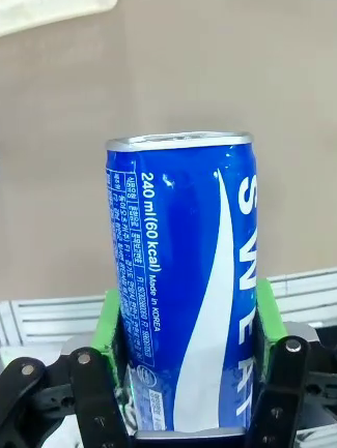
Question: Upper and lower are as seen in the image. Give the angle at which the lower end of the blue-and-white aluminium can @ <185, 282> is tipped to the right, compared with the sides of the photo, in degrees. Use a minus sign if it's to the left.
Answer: 6

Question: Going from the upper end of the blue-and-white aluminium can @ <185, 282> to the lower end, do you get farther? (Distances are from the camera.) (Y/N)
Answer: Y

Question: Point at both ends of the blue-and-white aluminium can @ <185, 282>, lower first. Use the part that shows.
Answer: <199, 431> and <170, 133>

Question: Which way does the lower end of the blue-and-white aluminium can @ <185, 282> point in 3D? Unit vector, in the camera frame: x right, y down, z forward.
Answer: [0.10, 0.97, 0.23]

